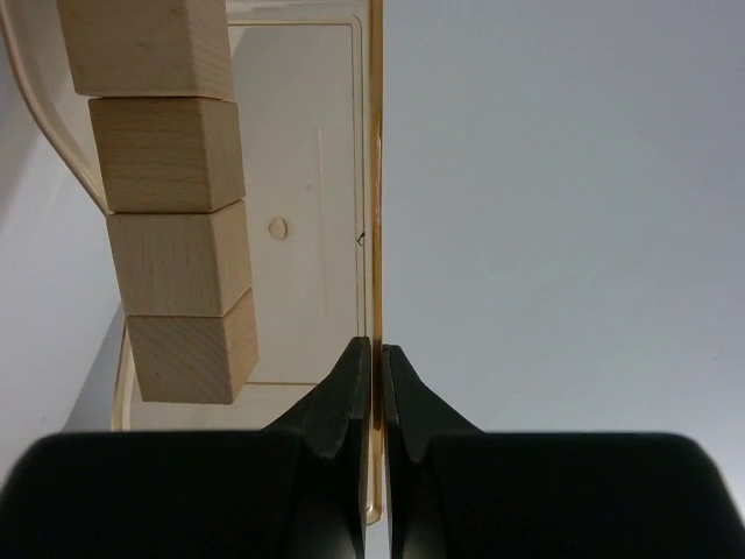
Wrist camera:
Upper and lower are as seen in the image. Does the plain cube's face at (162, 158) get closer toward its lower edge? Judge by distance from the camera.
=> no
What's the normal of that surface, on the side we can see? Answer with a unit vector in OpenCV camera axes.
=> (0.02, 0.39, -0.92)
